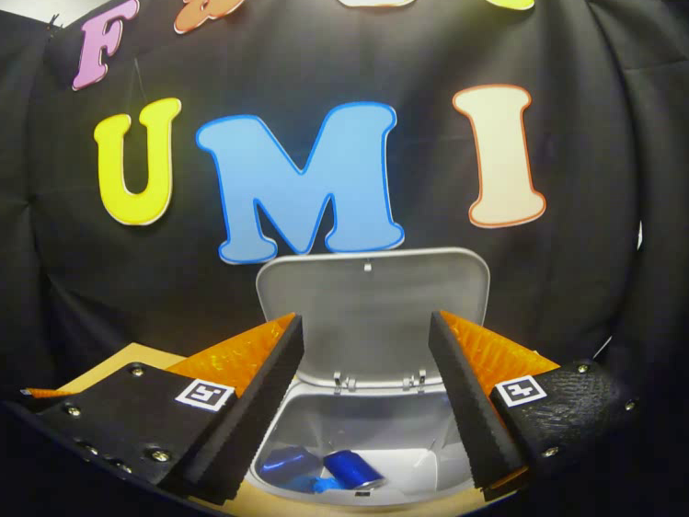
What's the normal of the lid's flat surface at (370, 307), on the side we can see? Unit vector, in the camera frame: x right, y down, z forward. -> [-0.13, 0.51, -0.85]
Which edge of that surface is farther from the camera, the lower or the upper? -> The lower edge
